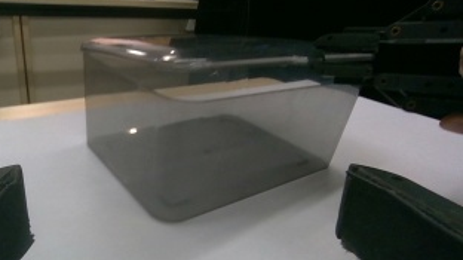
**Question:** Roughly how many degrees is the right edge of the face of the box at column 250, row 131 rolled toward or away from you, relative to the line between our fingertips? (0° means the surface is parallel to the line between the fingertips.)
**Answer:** 30° away

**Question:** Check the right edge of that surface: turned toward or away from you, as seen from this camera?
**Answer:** away

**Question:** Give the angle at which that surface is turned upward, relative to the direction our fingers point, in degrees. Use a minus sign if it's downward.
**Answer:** -13

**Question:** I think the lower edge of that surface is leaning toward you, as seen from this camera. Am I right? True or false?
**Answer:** false

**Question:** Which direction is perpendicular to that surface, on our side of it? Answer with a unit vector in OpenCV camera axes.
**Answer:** (0.67, 0.39, -0.63)

